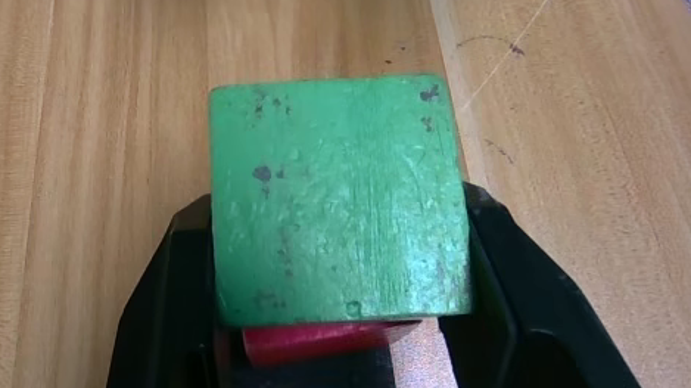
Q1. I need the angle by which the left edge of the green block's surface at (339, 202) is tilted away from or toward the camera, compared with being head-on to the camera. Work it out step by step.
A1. Normal (right, down, forward): x=0.12, y=-0.25, z=-0.96
Result: Toward the camera by 7 degrees.

